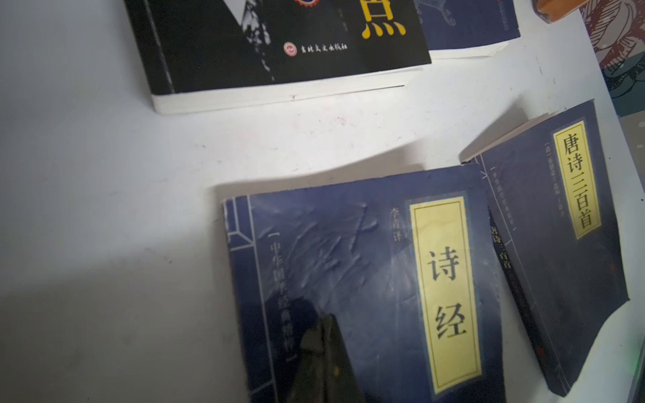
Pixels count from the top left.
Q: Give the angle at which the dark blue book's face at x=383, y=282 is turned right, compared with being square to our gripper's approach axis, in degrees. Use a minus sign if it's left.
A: 18
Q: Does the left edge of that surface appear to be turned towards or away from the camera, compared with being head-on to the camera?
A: towards
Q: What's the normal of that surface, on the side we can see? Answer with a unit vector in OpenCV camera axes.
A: (0.27, -0.07, -0.96)
